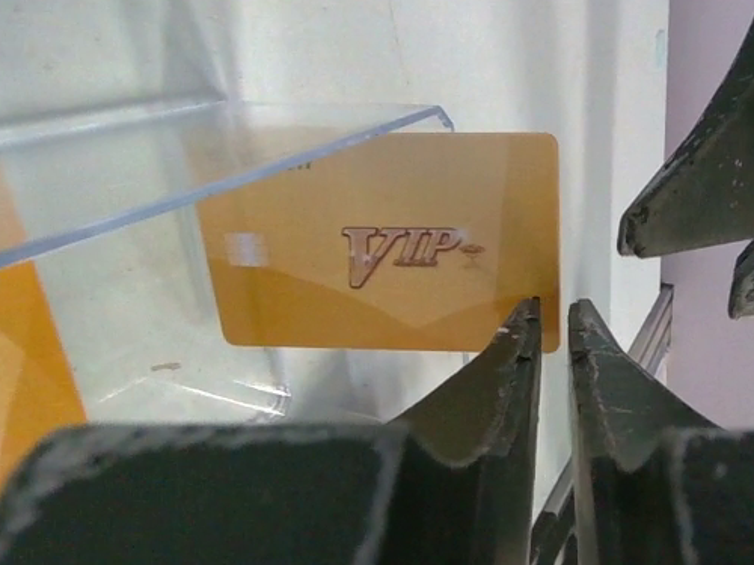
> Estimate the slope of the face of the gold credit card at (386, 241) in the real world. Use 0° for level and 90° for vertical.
73 degrees
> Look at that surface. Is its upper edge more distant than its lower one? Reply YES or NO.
NO
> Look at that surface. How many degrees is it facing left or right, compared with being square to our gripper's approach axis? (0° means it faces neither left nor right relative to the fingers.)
Left by 5 degrees
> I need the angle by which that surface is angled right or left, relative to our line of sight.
Left by 19 degrees
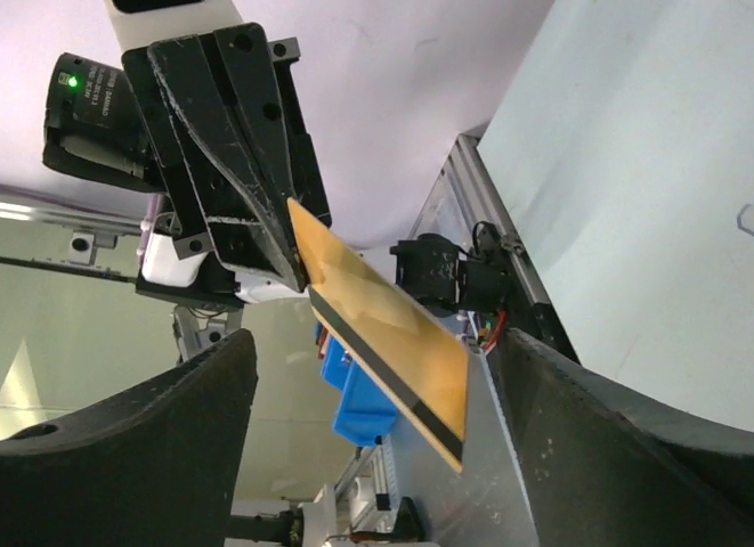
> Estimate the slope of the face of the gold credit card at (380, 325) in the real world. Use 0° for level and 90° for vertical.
26 degrees
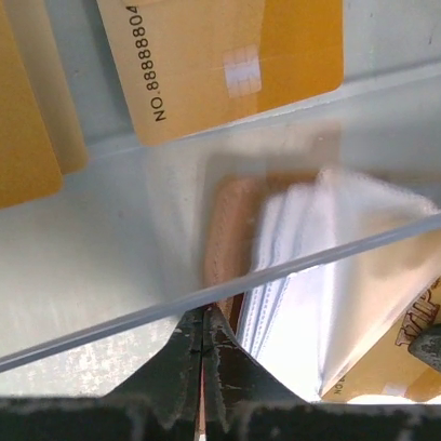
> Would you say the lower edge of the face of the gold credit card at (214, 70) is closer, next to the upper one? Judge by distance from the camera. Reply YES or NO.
NO
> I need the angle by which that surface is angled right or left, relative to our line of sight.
Right by 19 degrees
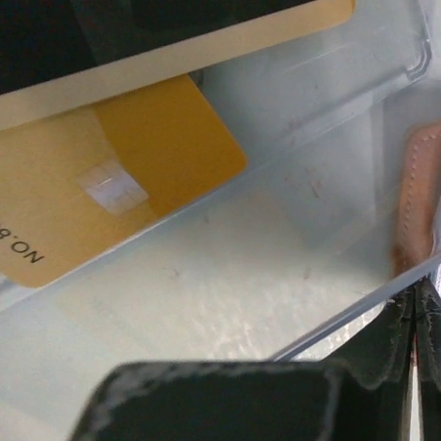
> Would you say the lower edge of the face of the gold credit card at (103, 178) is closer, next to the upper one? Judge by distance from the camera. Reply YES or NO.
NO
